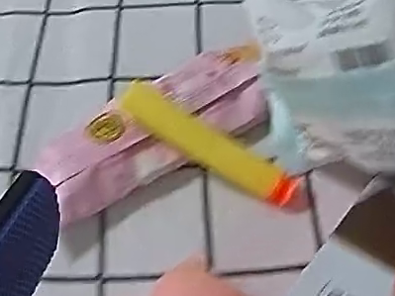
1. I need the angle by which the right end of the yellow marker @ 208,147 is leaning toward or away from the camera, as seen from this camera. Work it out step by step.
Ends: right 293,198; left 124,92
Axis, left to right (right, down, forward): x=0.85, y=0.53, z=-0.01
Result: 0 deg
